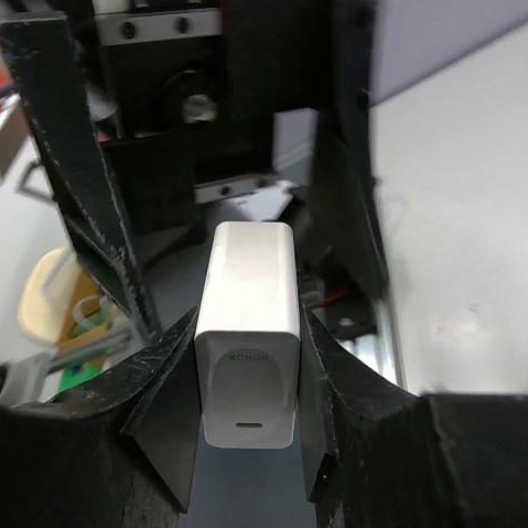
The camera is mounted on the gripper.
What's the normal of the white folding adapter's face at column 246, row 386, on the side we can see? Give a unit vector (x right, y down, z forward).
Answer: [0.00, 0.52, -0.85]
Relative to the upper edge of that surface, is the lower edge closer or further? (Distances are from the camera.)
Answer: further
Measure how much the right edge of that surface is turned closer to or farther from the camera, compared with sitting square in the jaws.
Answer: farther by 1°
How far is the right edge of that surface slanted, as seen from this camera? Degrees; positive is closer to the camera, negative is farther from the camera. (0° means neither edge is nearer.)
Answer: 2
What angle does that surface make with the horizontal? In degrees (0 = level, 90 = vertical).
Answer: 73°
